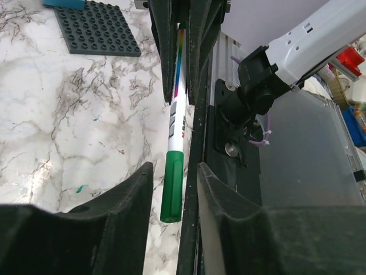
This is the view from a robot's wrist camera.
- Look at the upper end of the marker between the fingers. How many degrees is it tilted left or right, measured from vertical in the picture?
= 4 deg right
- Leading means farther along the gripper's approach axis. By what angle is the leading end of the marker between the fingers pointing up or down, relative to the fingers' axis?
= 22 deg up
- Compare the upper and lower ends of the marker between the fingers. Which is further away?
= upper
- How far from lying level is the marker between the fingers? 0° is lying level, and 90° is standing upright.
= 14 deg
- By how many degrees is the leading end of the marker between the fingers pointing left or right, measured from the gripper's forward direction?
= 4 deg right
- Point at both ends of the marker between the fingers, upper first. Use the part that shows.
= (183, 24) and (169, 222)
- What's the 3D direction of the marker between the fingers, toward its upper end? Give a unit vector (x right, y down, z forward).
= [0.06, -0.94, 0.32]
